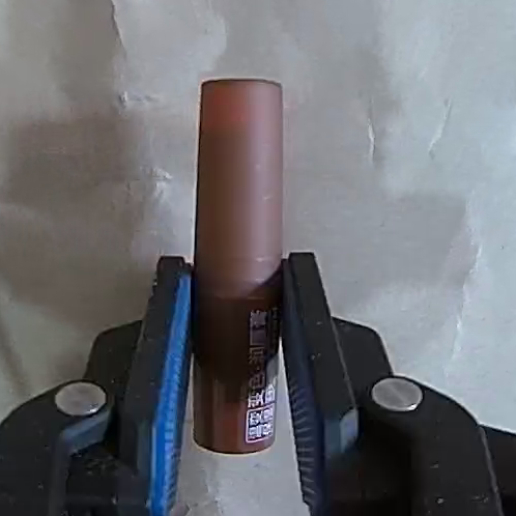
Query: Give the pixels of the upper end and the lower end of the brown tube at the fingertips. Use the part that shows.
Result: (240, 80) and (237, 455)
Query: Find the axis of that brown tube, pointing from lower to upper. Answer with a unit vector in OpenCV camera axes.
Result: [0.01, -0.99, -0.14]
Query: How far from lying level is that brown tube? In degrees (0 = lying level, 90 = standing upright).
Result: 3 degrees
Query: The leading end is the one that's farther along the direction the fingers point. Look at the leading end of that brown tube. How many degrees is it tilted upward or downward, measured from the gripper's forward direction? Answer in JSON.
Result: {"direction": "up", "degrees": 70}
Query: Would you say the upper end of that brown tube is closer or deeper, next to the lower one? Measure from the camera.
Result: closer
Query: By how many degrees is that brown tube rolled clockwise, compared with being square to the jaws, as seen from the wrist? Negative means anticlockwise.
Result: 0
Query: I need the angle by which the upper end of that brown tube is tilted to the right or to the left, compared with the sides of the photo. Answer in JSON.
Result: {"direction": "none", "degrees": 0}
